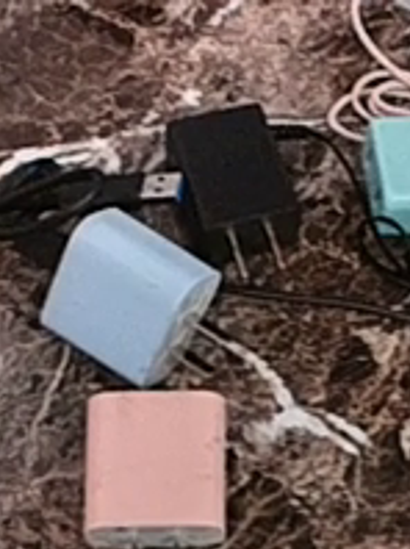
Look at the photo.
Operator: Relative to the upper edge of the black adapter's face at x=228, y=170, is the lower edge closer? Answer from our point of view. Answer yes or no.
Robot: Yes.
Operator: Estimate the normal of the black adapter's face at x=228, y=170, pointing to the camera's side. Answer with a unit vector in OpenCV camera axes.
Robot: (-0.01, -0.49, -0.87)
